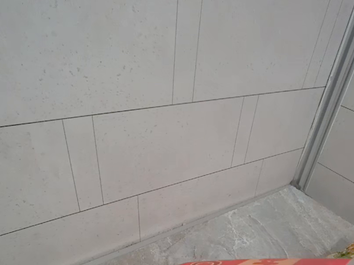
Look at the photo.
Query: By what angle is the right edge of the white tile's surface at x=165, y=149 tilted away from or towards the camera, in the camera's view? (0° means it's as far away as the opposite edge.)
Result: 35° away from the camera.
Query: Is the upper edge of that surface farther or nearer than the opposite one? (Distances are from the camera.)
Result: Nearer.
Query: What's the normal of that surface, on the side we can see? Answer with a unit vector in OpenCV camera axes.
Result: x=0.56, y=0.30, z=-0.77
